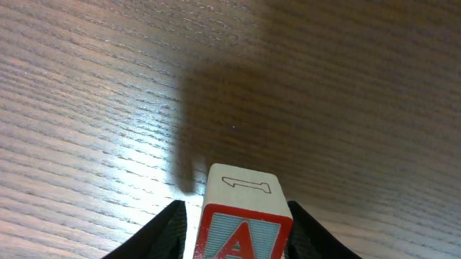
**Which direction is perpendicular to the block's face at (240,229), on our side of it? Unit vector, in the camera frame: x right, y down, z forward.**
[-0.01, 0.29, -0.96]

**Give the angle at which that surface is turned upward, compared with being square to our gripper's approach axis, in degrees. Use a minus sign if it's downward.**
9

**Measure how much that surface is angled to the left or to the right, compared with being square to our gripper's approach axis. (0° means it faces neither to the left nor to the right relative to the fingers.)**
0 degrees.

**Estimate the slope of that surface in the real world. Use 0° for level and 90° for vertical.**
2 degrees.

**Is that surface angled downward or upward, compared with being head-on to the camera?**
Downward.

